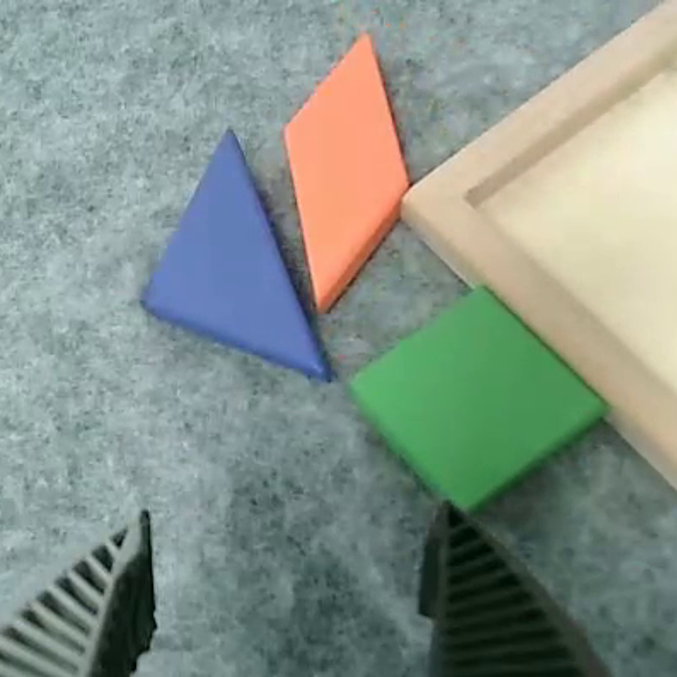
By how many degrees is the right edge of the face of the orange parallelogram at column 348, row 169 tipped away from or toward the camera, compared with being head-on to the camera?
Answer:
Toward by 3 degrees
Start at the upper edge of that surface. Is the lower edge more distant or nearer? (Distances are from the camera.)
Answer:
Nearer
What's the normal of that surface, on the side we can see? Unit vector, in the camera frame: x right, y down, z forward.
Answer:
x=-0.04, y=-0.41, z=-0.91
